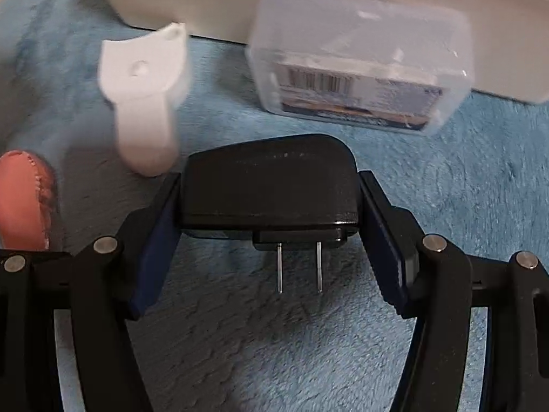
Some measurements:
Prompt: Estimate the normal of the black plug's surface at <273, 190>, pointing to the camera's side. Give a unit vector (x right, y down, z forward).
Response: [-0.01, -0.23, -0.97]

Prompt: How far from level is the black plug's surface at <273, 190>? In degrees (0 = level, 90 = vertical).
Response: 5°.

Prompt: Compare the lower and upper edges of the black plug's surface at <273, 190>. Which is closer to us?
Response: Lower.

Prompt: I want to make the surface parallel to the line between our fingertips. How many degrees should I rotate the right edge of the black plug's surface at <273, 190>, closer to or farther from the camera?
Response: Turn it farther from the camera by 1°.

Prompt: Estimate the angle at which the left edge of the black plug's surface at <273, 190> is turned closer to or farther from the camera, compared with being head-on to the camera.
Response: Farther by 1°.

